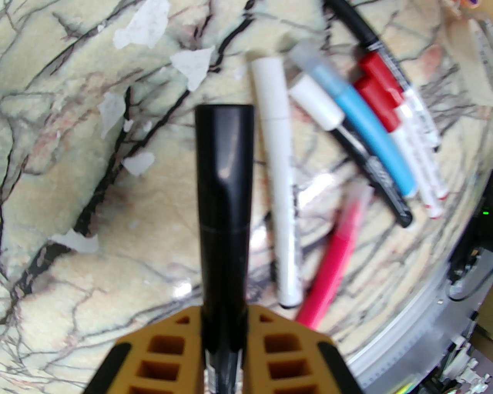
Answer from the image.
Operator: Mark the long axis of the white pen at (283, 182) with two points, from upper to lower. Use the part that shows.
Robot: (266, 57) and (288, 308)
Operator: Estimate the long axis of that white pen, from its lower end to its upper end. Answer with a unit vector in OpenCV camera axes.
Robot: [-0.11, -0.96, -0.25]
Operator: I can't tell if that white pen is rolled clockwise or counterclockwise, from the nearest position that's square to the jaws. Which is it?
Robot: CCW
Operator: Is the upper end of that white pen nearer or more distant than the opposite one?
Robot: nearer
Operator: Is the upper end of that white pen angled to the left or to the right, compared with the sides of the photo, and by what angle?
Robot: left by 5 degrees
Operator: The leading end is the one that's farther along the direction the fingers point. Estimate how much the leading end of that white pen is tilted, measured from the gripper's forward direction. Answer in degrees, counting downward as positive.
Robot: -75
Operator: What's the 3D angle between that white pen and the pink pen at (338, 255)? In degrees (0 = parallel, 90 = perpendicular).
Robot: 24 degrees
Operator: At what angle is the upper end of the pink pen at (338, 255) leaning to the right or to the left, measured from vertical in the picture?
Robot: right by 21 degrees
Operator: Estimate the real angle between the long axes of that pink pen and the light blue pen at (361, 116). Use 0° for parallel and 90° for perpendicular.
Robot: 66 degrees
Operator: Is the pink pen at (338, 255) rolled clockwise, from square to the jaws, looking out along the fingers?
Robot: yes
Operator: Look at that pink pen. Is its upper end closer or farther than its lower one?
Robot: closer
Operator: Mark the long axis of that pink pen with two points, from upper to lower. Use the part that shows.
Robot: (362, 181) and (305, 326)
